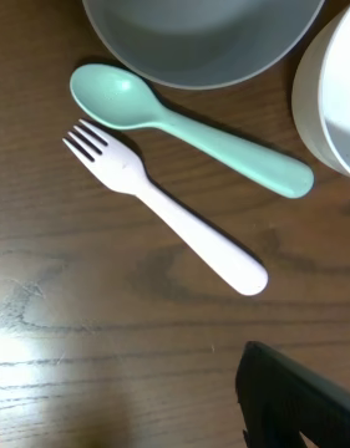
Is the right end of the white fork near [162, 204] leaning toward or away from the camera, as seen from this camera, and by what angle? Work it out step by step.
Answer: Ends: right [261, 289]; left [72, 127]
Axis, left to right (right, down, forward): (0.70, 0.63, 0.35)
Result: away by 19 degrees
